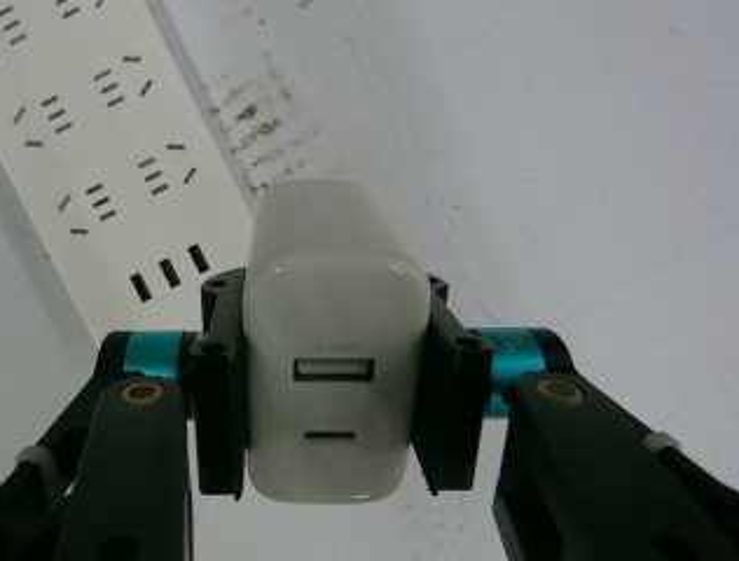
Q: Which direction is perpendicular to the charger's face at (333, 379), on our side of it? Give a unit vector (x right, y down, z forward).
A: x=0.20, y=0.34, z=-0.92
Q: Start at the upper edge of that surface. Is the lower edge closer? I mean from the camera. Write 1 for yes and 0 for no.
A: 0
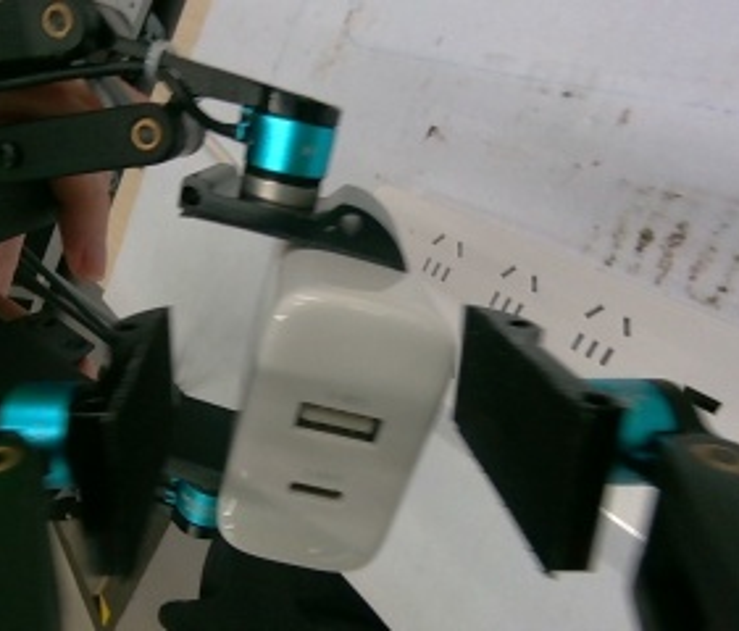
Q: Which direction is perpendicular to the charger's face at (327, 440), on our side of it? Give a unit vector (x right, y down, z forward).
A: x=0.07, y=0.35, z=-0.93
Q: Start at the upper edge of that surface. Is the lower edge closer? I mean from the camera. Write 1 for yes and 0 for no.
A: 0
